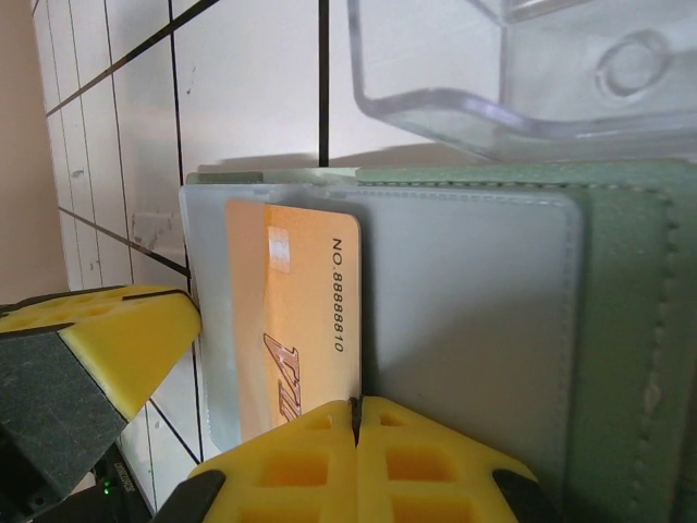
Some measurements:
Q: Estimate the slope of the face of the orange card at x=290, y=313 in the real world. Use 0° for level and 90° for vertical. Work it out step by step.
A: Normal (right, down, forward): x=-0.76, y=0.15, z=-0.63
Up: x=-0.76, y=0.13, z=-0.64
Result: 1 degree
